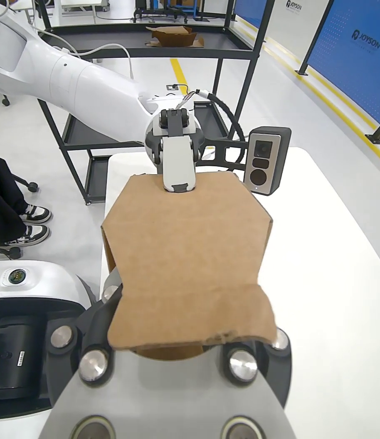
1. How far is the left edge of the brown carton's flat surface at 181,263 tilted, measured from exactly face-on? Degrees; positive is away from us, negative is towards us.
4
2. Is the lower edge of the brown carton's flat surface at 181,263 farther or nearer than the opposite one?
Nearer.
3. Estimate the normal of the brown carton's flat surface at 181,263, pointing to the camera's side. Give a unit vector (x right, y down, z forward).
[-0.03, -0.79, -0.61]
